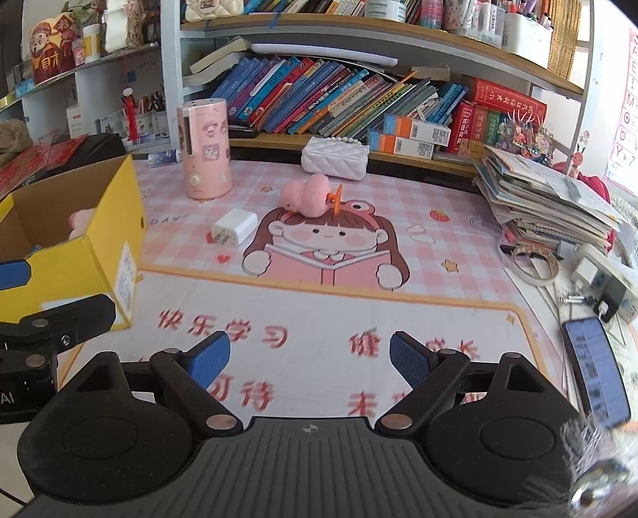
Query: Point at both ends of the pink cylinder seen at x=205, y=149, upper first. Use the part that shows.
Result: x=202, y=99 and x=209, y=199
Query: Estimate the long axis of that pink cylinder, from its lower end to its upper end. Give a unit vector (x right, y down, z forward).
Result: x=0.08, y=-0.79, z=-0.61
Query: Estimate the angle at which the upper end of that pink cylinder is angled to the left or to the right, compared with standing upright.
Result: 1° right
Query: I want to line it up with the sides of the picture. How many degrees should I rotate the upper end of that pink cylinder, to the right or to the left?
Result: Turn it 4° right
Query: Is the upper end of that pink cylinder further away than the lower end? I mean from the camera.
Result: No
